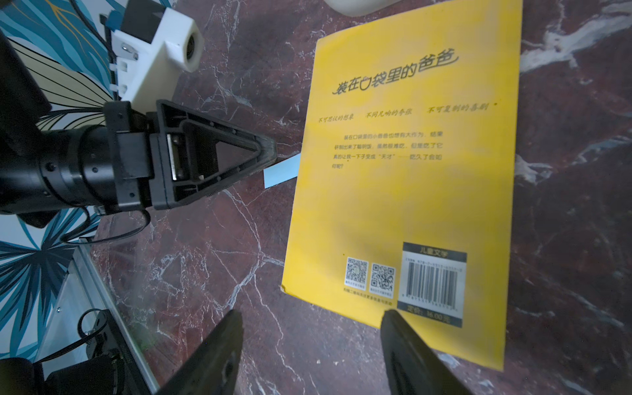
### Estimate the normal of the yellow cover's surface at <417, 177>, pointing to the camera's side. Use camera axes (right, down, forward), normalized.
[-0.44, -0.15, -0.88]

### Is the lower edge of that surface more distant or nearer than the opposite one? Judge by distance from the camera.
nearer

